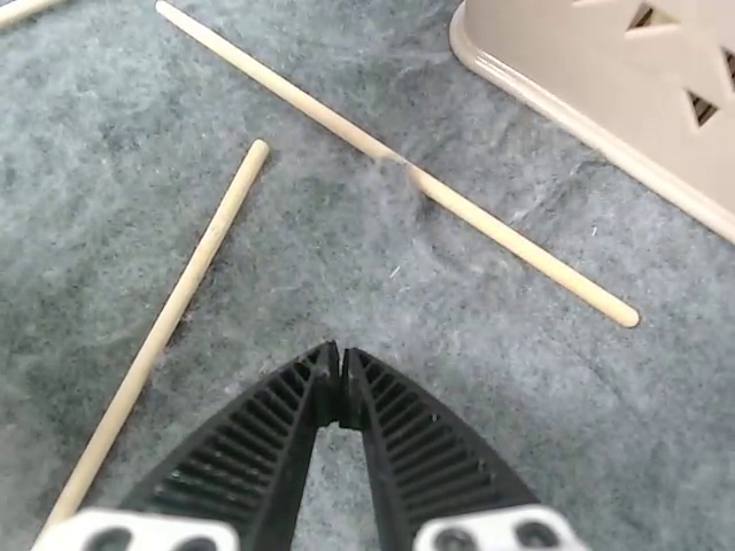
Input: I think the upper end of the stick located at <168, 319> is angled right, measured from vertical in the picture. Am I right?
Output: Yes
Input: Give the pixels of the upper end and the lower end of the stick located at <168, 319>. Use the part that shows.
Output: <264, 142> and <54, 532>
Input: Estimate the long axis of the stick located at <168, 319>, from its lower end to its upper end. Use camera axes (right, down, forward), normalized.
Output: (0.39, -0.89, 0.24)
